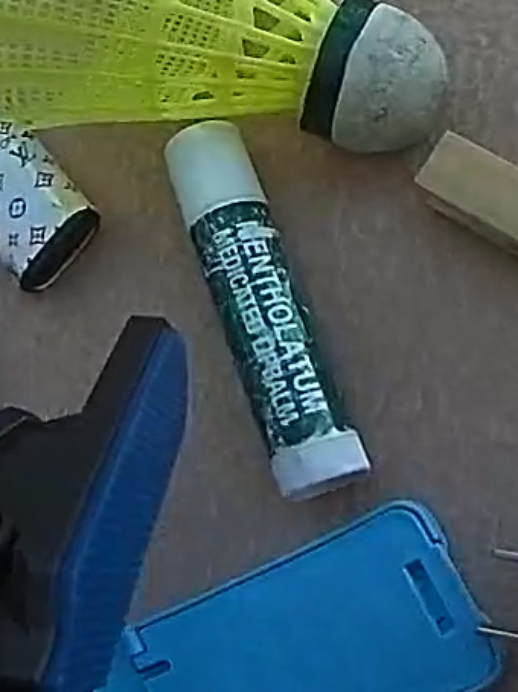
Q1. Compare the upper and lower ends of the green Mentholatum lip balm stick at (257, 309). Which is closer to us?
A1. lower

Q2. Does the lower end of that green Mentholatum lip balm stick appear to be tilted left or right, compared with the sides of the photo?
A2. right

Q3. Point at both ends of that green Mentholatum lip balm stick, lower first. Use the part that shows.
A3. (327, 490) and (193, 126)

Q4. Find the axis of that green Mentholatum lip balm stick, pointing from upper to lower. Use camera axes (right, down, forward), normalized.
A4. x=0.32, y=0.90, z=-0.30

